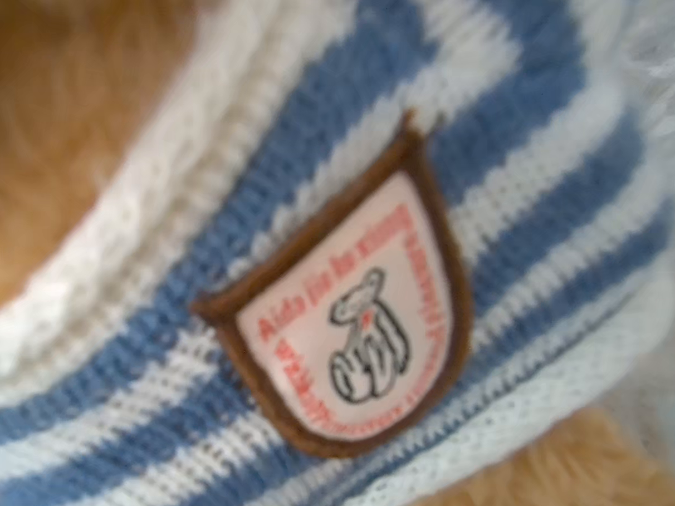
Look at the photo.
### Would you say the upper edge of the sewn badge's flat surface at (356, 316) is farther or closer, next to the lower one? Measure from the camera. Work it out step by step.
Normal (right, down, forward): (0.43, 0.16, -0.89)
Result: Closer.

